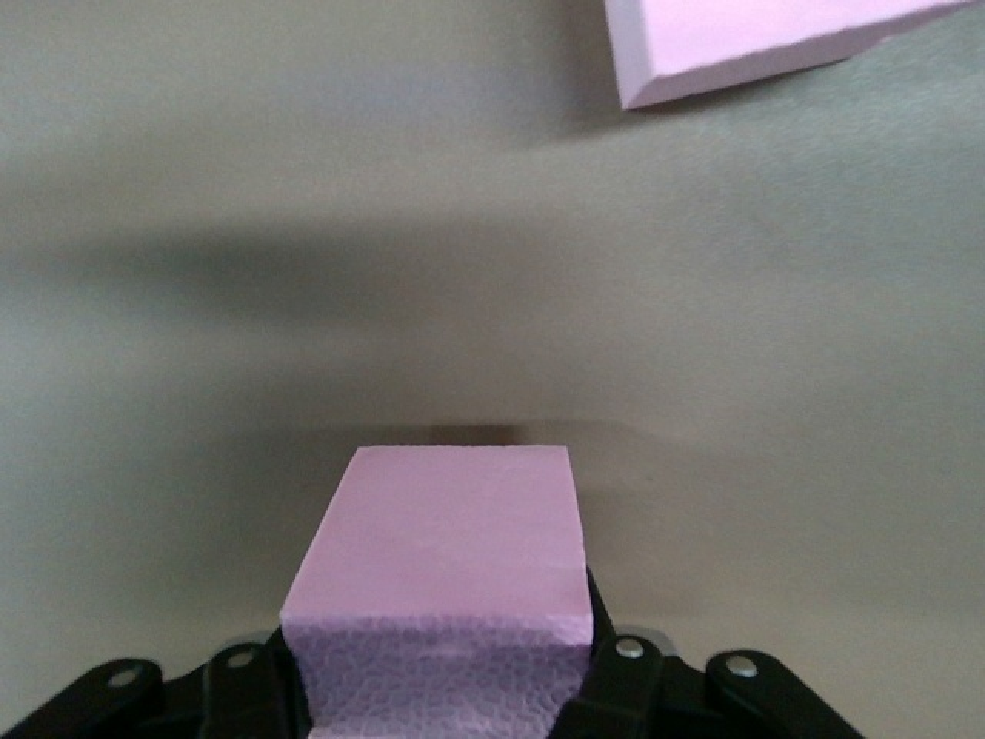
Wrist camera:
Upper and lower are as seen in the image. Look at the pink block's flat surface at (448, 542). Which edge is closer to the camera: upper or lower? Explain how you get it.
Normal (right, down, forward): (0.00, -0.93, -0.37)
Result: The lower edge
